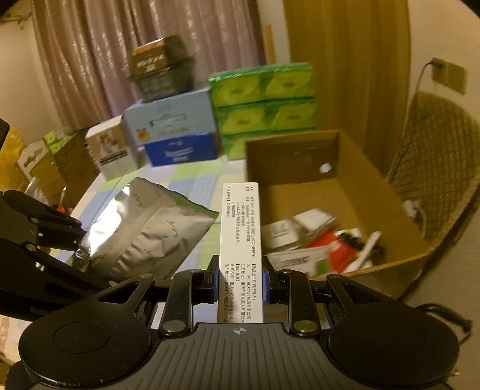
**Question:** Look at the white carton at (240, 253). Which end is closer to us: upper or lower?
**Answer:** Lower

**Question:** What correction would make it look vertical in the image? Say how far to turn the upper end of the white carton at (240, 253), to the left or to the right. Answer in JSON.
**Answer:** {"turn": "left", "degrees": 1}

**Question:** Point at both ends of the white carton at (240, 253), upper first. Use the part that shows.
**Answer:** (241, 182) and (239, 323)

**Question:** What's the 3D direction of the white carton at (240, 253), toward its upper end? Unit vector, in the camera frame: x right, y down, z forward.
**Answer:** [0.01, -0.81, 0.59]

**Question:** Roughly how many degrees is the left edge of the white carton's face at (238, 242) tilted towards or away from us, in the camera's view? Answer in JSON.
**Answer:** {"direction": "away", "degrees": 3}

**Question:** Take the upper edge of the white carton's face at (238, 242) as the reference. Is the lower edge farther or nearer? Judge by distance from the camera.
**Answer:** Nearer

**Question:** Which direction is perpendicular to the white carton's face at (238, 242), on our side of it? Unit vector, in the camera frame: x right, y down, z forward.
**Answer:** [-0.04, -0.60, -0.80]

